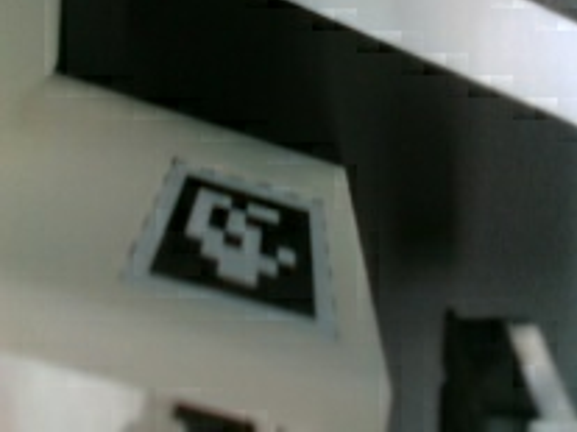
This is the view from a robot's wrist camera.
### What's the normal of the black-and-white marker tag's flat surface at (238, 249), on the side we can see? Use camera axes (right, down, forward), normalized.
x=0.19, y=-0.91, z=-0.36

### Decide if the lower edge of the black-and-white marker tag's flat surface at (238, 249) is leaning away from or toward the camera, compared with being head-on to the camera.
toward the camera

